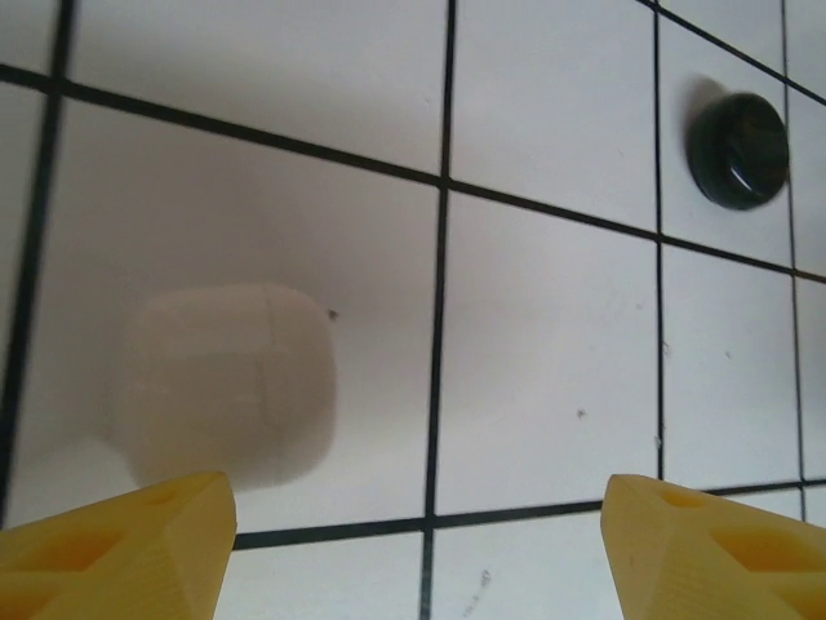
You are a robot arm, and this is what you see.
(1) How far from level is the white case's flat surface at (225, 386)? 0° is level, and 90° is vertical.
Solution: 0°.
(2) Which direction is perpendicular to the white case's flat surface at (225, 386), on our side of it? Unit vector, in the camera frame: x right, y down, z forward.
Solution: (0.47, -0.09, -0.88)
